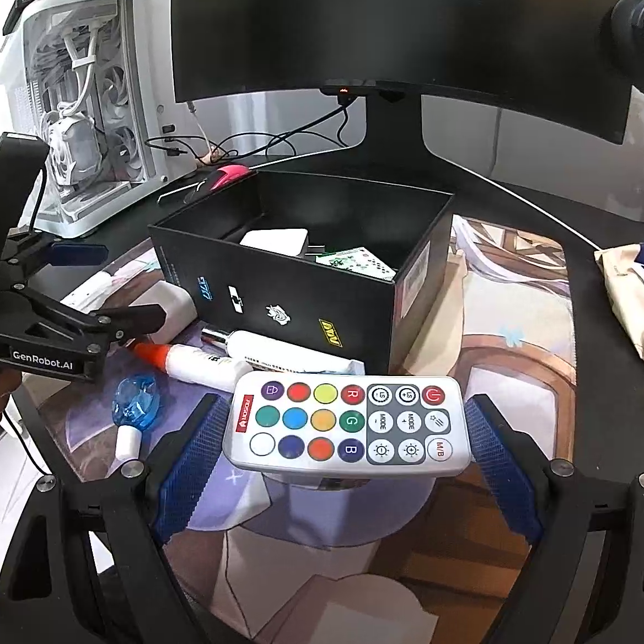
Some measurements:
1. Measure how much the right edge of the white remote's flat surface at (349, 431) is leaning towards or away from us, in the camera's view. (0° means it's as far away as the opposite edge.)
0°.
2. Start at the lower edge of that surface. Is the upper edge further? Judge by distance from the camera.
Yes.
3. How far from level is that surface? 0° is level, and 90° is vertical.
5°.
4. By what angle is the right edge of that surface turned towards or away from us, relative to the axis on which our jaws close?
0°.
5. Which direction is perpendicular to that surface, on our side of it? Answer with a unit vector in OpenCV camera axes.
x=-0.05, y=-0.69, z=-0.72
